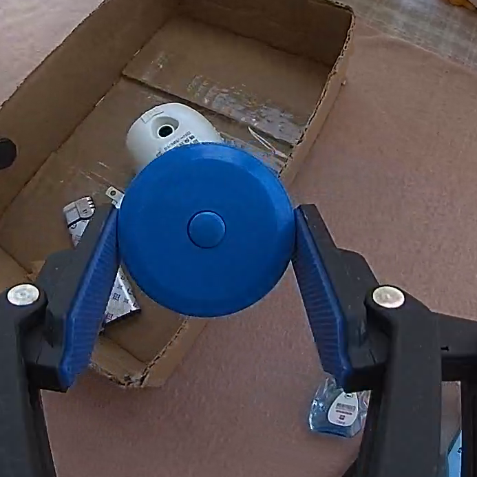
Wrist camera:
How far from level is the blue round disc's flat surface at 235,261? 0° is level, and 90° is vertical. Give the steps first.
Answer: Normal (right, down, forward): [0.04, 0.12, -0.99]
Up: [-0.05, -0.33, -0.94]
Result: 27°
